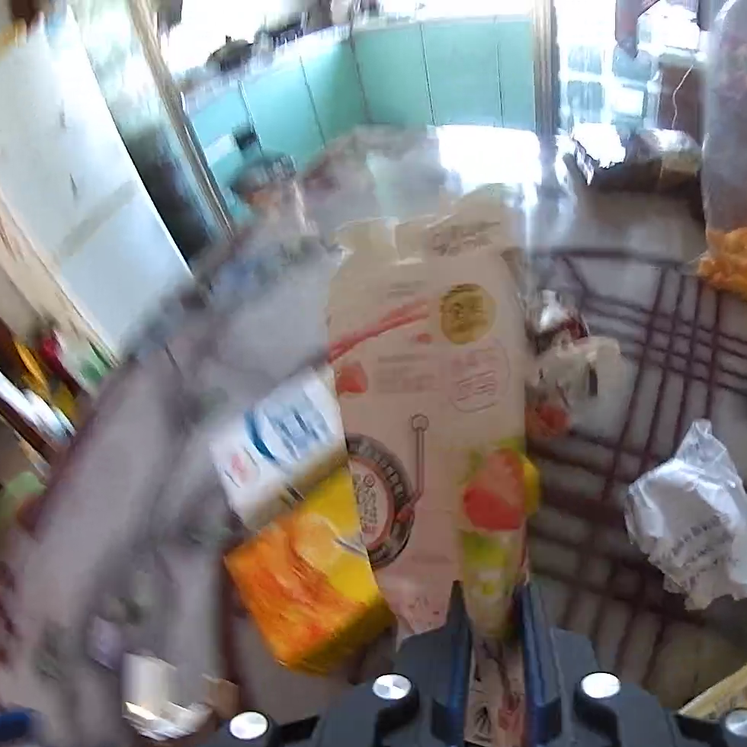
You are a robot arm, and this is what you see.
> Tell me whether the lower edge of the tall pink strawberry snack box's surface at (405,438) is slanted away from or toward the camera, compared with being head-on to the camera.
away from the camera
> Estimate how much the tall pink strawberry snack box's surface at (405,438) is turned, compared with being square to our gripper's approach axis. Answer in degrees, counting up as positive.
-4
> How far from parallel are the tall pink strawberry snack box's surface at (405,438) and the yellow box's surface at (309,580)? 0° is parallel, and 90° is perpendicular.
52°
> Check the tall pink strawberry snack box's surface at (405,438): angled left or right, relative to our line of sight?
left
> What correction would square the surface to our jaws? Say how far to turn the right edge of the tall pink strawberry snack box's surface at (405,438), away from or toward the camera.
turn it 32° away from the camera
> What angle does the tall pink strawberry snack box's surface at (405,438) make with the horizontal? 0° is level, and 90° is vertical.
51°
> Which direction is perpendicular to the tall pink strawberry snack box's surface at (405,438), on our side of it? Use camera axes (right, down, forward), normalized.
[-0.72, 0.10, -0.68]
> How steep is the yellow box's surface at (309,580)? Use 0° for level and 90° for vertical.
1°
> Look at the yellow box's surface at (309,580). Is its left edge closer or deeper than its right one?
deeper
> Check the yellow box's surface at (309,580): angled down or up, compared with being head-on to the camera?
up
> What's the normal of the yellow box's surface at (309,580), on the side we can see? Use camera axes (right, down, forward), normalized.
[-0.26, -0.65, -0.71]
